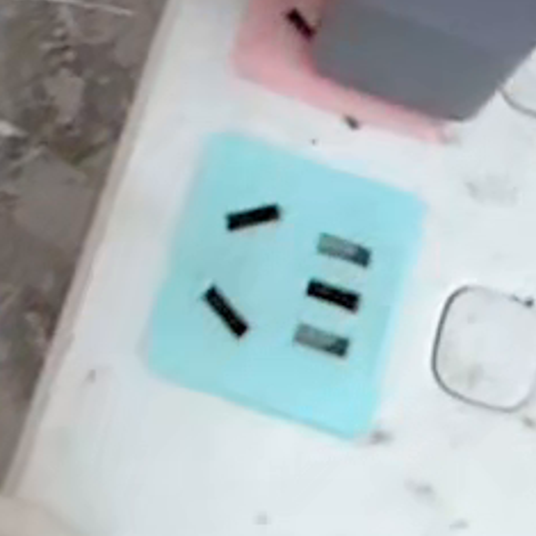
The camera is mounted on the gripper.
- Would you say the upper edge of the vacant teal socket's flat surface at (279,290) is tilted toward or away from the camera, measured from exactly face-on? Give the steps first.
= Normal (right, down, forward): (0.08, -0.19, -0.98)
Result: away
